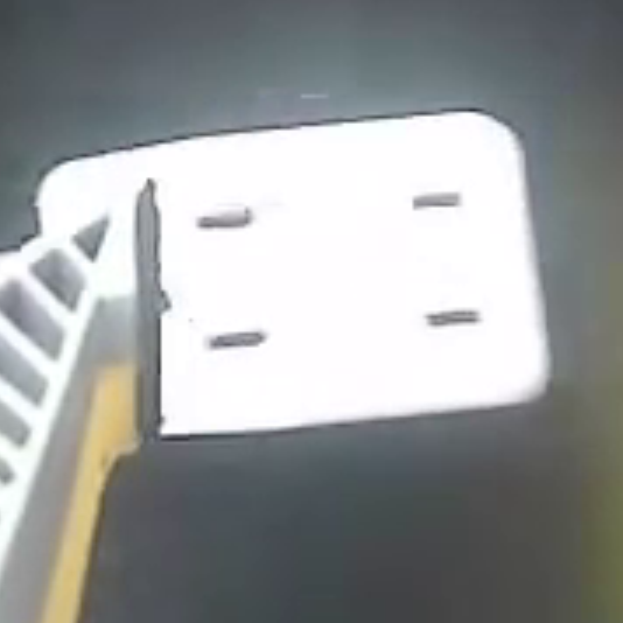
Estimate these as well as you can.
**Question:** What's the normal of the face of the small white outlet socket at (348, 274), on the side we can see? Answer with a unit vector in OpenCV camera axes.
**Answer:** [0.08, -0.10, -0.99]

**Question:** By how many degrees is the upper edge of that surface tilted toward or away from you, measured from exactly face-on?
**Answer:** Away from me by 7°

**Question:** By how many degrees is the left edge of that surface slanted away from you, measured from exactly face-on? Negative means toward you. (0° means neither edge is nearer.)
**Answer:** -6

